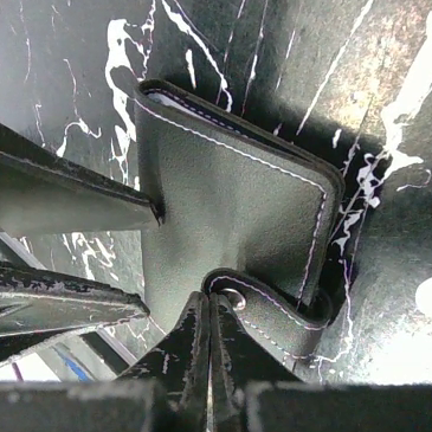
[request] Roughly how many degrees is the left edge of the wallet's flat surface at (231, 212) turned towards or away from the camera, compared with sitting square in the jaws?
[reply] Away from the camera by 42°
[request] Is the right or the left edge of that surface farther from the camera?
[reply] The left edge
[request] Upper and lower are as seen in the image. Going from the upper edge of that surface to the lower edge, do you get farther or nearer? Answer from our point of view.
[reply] Farther
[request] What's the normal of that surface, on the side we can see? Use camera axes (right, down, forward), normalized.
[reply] [-0.66, 0.41, -0.62]
